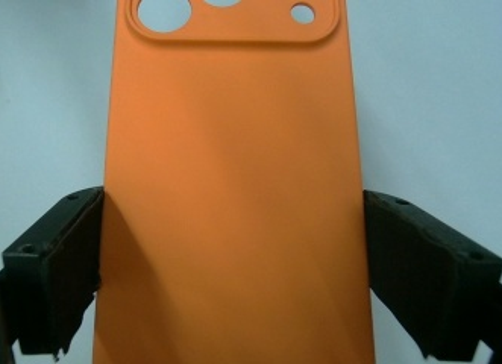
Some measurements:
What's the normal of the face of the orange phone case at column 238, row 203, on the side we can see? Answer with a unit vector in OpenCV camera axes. x=0.14, y=-0.19, z=-0.97
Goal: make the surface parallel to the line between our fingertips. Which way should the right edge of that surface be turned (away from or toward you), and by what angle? Turn it 1 degree away from me.
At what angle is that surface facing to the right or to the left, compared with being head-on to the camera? 6 degrees right.
